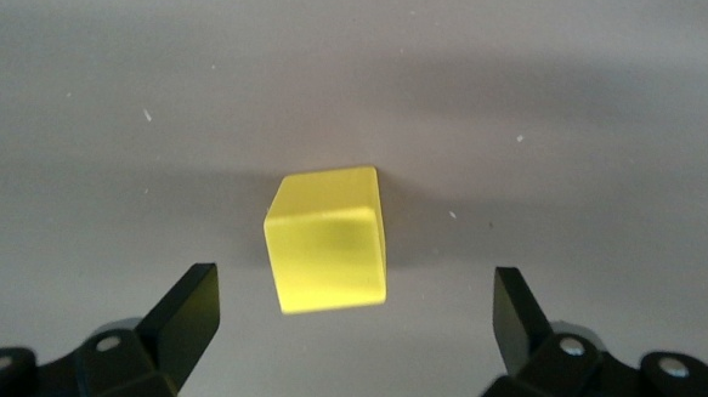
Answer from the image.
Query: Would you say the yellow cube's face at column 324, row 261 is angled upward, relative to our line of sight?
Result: no
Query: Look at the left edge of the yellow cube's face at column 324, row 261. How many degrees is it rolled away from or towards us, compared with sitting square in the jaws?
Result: 0 deg
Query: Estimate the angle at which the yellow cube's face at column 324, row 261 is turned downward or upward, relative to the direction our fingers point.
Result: downward by 8 deg
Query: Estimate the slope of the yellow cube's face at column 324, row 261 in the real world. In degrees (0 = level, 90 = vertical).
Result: 2 deg
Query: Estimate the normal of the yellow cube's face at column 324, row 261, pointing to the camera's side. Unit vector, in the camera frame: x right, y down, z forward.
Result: (-0.06, 0.43, -0.90)
